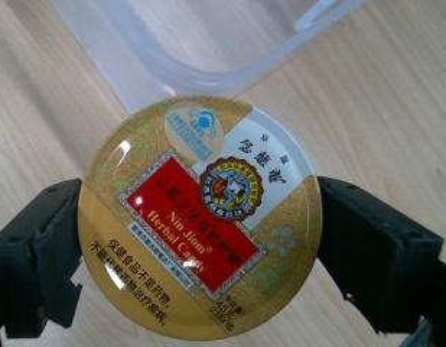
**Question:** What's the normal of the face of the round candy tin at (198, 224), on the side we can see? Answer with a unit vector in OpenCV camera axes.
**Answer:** [0.16, -0.02, -0.99]

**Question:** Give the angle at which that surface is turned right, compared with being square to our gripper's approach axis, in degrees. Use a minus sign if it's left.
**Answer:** 0

